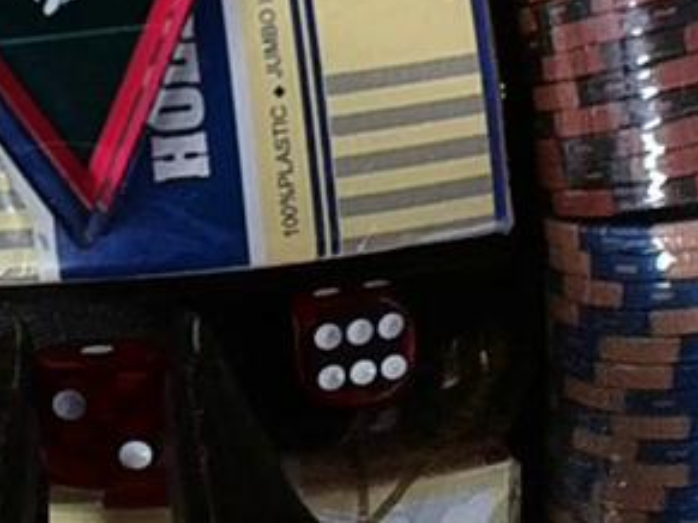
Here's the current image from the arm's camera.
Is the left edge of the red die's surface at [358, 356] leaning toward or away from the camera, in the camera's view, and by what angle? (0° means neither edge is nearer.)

Toward by 8 degrees.

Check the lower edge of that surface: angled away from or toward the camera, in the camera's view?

Away.

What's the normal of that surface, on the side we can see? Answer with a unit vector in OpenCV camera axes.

x=0.12, y=0.17, z=-0.98

